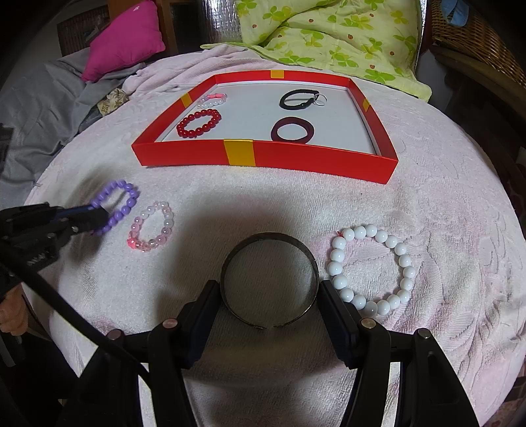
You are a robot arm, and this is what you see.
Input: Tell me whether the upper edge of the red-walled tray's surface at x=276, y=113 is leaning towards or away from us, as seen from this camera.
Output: away
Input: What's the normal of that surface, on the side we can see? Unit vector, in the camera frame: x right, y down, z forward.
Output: x=-0.05, y=-0.58, z=-0.81
